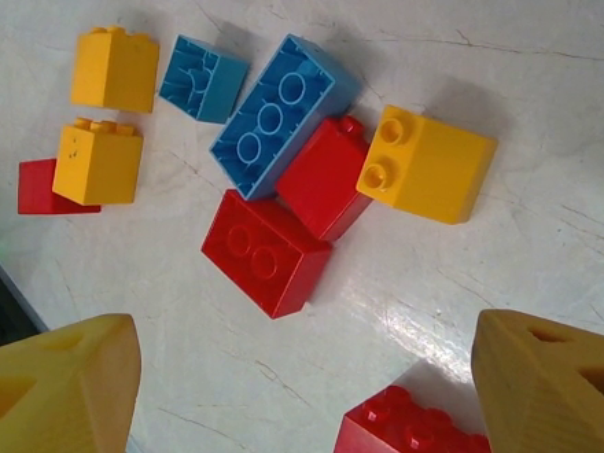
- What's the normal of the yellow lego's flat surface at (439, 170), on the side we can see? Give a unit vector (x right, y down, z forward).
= [0.16, 0.33, -0.93]
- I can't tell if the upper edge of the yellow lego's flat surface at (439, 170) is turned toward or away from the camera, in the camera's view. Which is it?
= Toward the camera.
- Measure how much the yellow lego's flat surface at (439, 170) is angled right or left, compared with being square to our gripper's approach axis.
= Right by 10°.
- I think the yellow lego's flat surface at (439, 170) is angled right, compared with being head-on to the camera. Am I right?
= Yes.
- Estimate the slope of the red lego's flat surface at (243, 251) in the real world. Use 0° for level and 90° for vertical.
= 3°.
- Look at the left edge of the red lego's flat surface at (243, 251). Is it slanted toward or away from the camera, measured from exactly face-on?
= Away from the camera.
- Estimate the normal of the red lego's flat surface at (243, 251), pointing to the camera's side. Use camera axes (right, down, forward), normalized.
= [-0.54, 0.06, -0.84]
